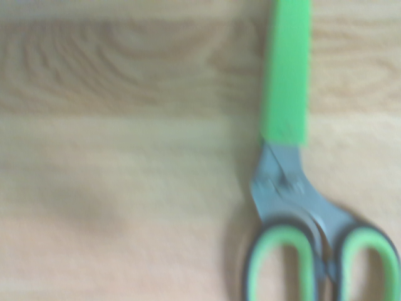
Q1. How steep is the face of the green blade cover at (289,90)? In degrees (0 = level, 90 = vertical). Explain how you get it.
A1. Normal (right, down, forward): (-0.11, -0.06, -0.99)
Up: (-0.01, -0.06, -1.00)
Result: 6°

